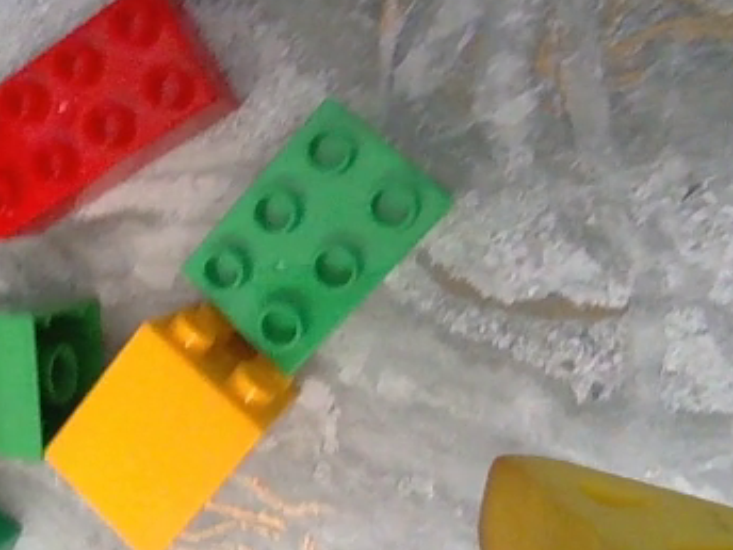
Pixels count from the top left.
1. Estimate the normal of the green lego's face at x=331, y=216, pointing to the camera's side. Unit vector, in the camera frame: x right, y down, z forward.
(-0.16, 0.11, -0.98)
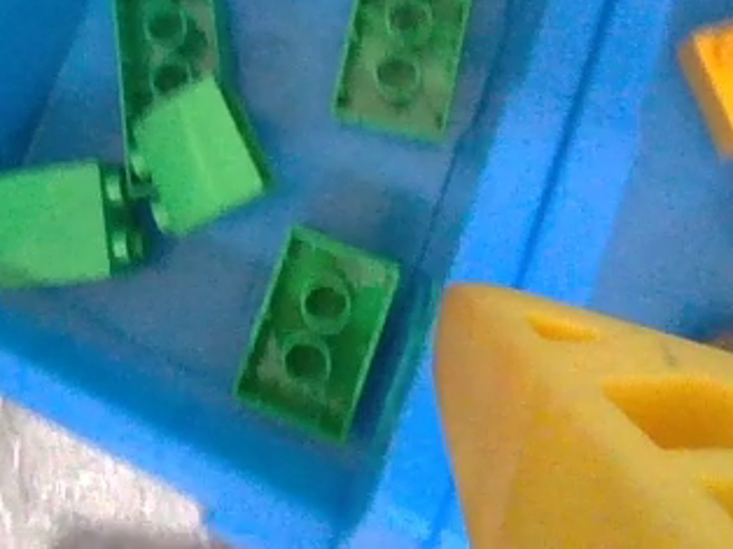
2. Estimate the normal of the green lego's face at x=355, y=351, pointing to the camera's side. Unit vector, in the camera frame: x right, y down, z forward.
(-0.17, -0.01, -0.99)
